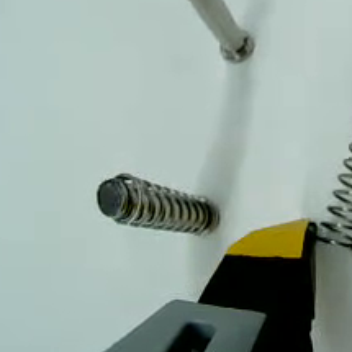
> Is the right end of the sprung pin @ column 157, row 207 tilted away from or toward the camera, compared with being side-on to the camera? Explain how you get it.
Ends: right column 218, row 220; left column 97, row 191
Axis, left to right (right, down, forward): (0.55, 0.20, 0.81)
Result: Away.
